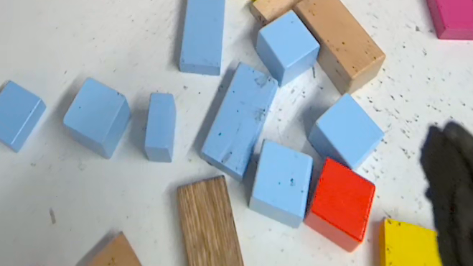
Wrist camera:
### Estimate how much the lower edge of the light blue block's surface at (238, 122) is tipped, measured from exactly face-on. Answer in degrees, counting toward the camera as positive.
18

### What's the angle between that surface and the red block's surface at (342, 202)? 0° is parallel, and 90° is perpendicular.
4°

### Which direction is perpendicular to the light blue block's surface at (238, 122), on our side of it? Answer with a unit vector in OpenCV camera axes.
[0.04, -0.29, -0.96]

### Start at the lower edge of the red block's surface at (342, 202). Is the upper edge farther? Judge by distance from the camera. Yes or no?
Yes

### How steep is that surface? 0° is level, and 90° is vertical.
4°

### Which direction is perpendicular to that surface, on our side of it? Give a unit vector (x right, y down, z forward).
[0.01, -0.23, -0.97]

